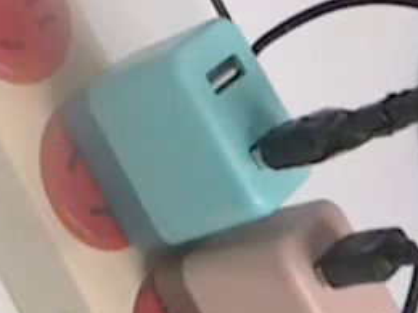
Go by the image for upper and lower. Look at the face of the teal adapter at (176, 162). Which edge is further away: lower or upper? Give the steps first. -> Normal (right, down, forward): (-0.50, 0.43, -0.75)
Result: The lower edge.
